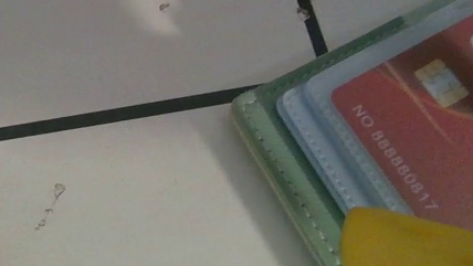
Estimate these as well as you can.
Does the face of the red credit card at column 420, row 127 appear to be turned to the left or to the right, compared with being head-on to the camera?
To the right
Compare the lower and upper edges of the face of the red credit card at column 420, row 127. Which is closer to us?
The lower edge
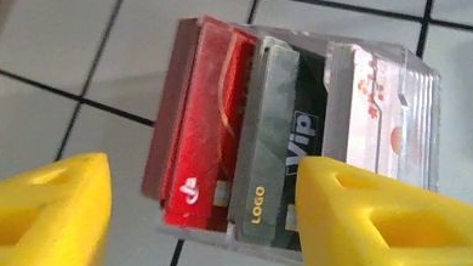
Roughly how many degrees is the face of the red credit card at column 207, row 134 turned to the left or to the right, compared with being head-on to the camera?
30 deg to the right
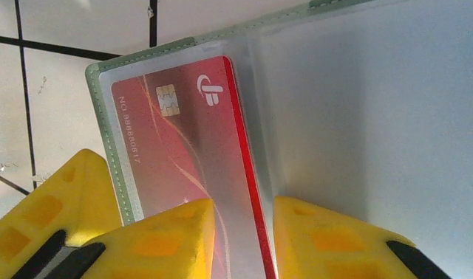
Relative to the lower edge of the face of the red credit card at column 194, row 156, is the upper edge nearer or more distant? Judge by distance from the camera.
Nearer
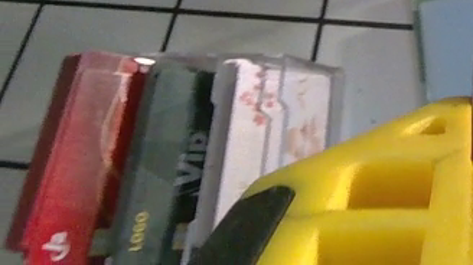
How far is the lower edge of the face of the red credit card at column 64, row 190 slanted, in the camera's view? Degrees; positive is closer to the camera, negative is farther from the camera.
4
